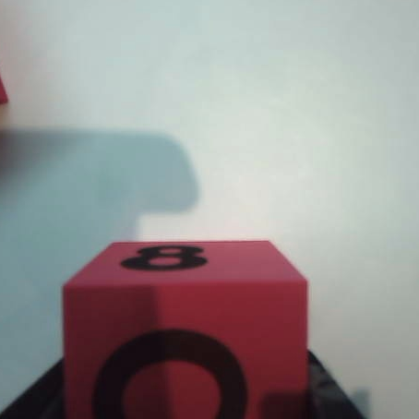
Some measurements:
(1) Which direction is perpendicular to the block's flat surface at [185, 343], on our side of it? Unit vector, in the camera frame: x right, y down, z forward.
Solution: x=0.02, y=0.12, z=-0.99
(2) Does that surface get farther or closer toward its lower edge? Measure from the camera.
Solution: Farther.
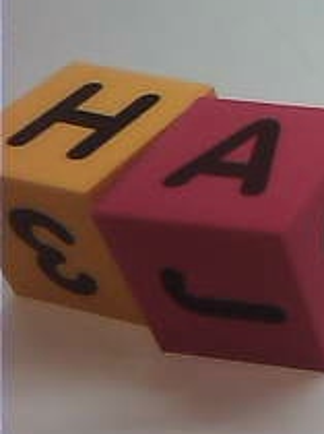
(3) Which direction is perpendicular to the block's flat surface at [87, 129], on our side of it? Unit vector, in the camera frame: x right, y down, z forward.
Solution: x=-0.32, y=-0.75, z=-0.58
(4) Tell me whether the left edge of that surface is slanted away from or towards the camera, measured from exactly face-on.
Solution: Away.
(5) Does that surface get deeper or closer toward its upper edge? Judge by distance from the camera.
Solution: Deeper.
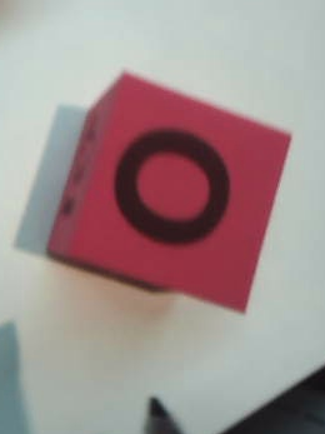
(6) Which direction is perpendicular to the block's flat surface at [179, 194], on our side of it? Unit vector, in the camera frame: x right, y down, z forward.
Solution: x=0.30, y=-0.02, z=-0.95
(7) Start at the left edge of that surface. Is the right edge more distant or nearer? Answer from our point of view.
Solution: More distant.
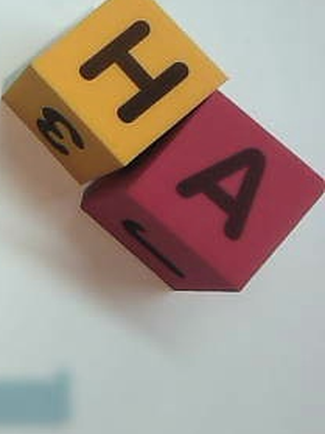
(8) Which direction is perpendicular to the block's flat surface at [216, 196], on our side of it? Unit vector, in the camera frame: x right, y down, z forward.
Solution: x=0.39, y=-0.08, z=-0.92
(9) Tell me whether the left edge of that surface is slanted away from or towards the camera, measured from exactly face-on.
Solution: Towards.
